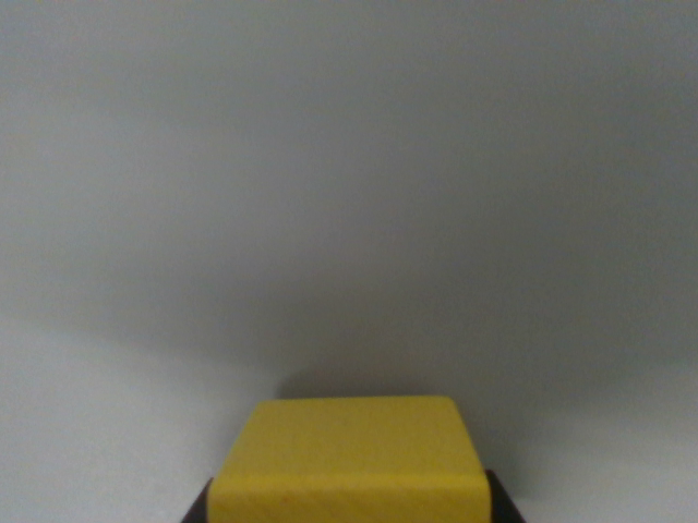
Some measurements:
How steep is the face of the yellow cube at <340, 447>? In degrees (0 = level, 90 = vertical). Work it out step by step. Normal (right, down, forward): [-0.01, -0.99, -0.17]
Up: [-0.06, 0.12, -0.99]
Result: 87°.
